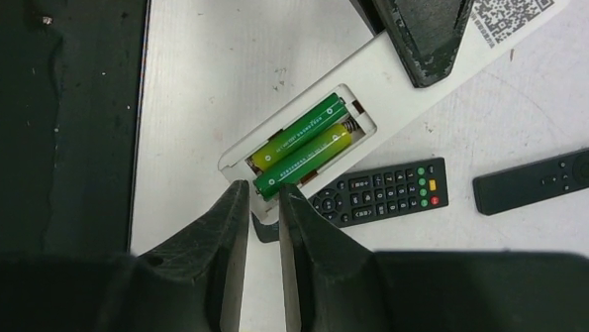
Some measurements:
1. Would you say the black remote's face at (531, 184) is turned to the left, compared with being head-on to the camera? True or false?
false
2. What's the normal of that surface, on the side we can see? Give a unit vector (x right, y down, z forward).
x=0.16, y=0.01, z=-0.99
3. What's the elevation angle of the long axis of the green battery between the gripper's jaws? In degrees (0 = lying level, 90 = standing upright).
12 degrees
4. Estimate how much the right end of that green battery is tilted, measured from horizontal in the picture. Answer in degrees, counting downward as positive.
-35
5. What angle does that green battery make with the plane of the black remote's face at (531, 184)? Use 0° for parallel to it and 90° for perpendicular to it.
14 degrees
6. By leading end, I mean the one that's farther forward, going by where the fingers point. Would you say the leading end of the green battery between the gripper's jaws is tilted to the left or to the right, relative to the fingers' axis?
right
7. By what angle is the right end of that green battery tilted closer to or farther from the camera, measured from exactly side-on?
closer by 3 degrees
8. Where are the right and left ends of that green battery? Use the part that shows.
(343, 102) and (253, 165)
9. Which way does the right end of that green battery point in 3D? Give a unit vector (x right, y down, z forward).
x=0.82, y=-0.57, z=-0.11
